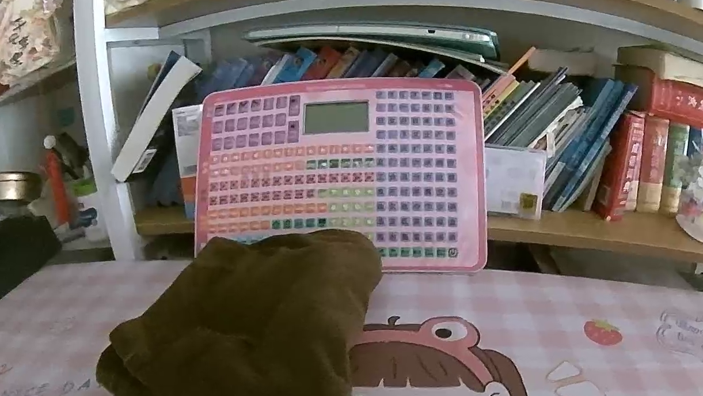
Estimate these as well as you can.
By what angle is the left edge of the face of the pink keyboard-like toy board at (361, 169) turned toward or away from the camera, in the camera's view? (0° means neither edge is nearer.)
Away from the camera by 4°
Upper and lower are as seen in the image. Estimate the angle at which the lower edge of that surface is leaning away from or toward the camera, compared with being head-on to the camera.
Toward the camera by 14°
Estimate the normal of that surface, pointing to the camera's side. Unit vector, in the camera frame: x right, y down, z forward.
x=-0.09, y=-0.18, z=-0.98
